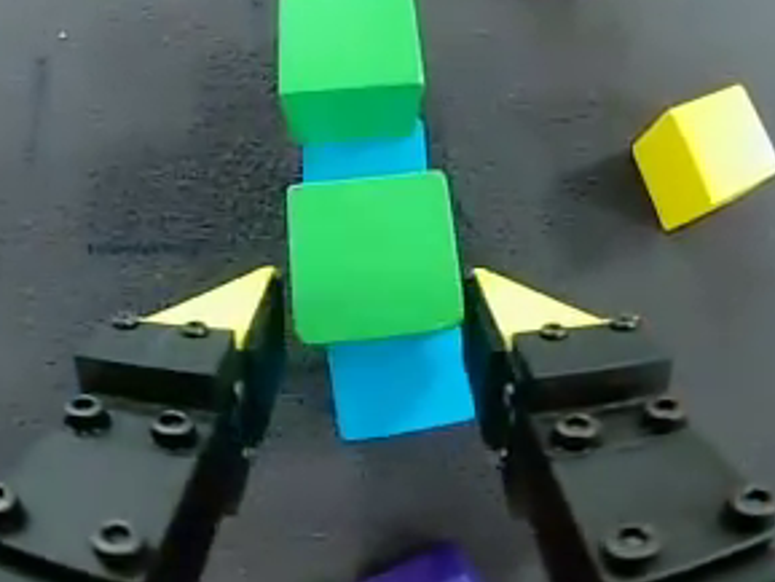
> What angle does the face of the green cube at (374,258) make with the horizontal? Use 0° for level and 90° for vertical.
0°
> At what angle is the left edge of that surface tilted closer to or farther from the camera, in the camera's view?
0°
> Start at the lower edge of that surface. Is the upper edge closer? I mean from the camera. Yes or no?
no
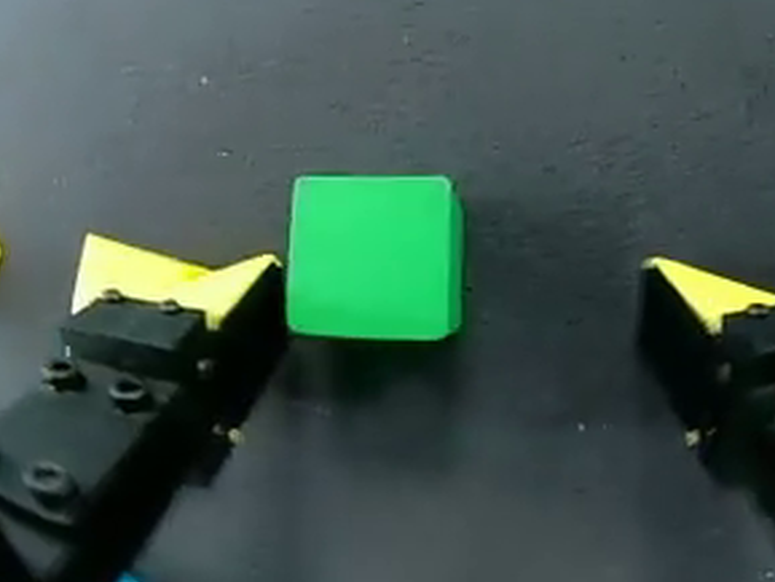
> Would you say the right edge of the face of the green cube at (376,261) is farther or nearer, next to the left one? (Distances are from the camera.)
nearer
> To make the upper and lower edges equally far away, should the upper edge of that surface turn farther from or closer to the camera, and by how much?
turn it closer to the camera by 5°
